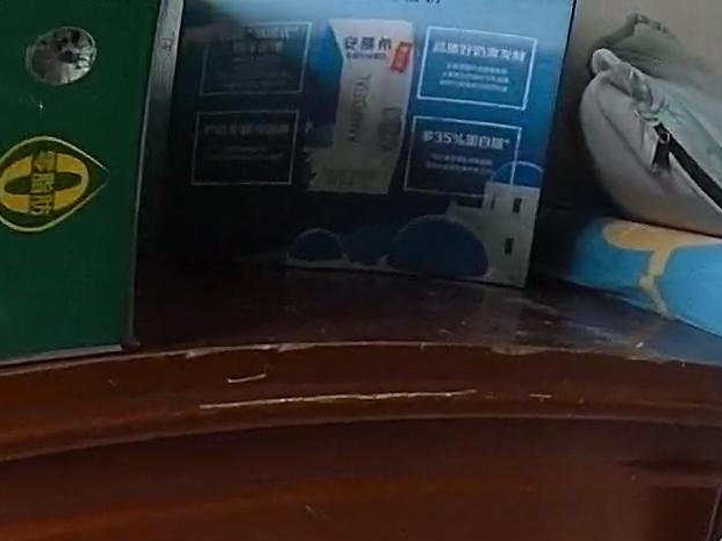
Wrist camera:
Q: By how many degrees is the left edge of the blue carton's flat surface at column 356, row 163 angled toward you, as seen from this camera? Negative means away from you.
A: -7
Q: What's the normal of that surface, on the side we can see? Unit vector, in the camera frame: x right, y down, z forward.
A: x=-0.11, y=0.09, z=-0.99
